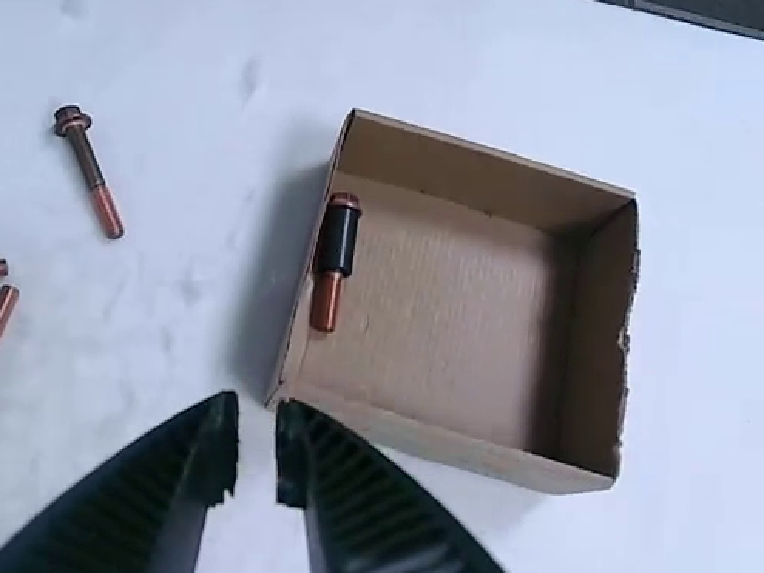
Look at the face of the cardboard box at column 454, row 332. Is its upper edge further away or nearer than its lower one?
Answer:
Further away.
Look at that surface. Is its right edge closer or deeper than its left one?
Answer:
Deeper.
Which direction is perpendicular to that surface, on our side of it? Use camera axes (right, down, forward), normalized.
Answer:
(0.26, -0.33, -0.91)
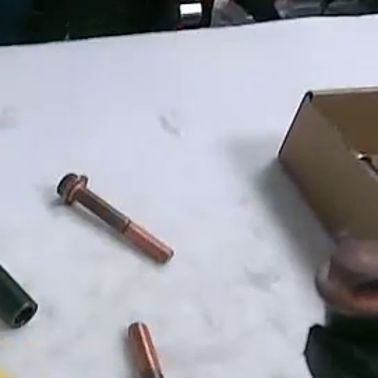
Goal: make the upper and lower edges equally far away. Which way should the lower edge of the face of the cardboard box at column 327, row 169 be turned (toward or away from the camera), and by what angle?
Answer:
Turn it 4° toward the camera.
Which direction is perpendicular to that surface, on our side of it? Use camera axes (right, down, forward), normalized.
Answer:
(-0.92, 0.05, -0.39)
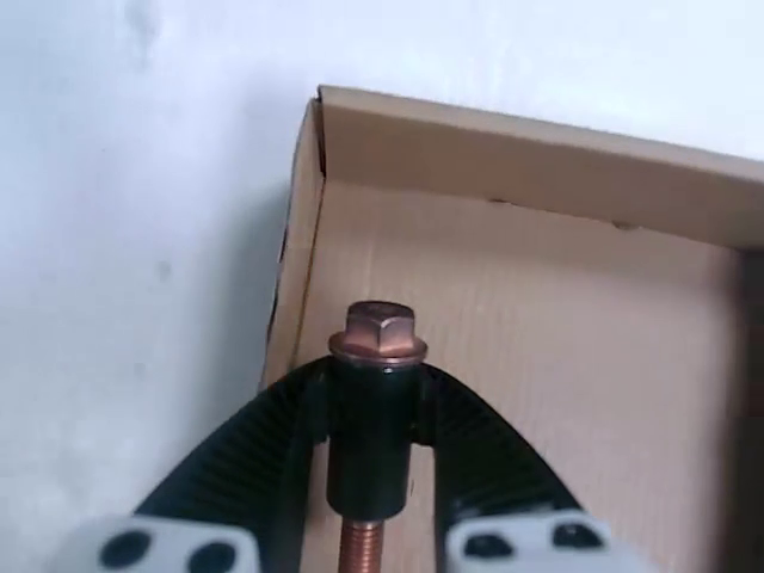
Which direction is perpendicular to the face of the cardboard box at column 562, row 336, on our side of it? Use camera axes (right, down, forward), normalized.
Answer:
(0.06, -0.07, -1.00)
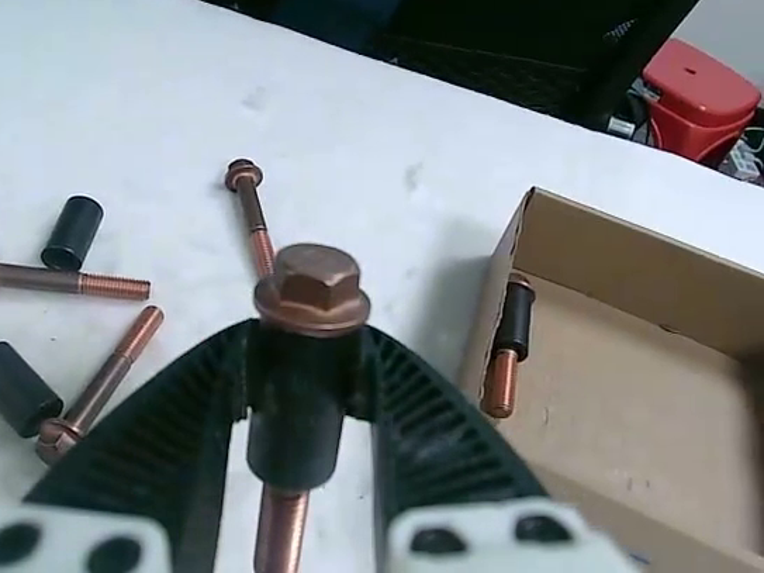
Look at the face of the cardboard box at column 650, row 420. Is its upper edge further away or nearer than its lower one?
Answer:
Further away.
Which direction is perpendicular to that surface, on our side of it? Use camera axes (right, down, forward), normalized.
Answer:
(0.25, -0.62, -0.75)
